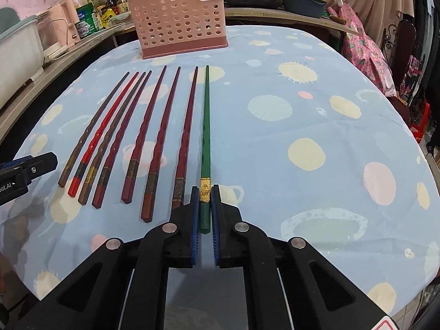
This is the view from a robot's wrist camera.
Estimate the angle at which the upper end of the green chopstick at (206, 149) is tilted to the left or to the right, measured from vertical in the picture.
right by 1 degree
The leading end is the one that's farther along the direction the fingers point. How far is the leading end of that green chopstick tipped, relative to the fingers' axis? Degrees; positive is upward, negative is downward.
34
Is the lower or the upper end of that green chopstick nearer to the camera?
lower
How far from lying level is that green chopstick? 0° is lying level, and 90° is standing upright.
1 degree
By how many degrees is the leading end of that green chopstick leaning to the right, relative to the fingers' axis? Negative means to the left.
1
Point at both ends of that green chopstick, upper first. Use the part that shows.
(207, 65) and (204, 233)
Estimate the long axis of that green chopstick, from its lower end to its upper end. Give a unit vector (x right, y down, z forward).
x=-0.03, y=-0.81, z=0.58
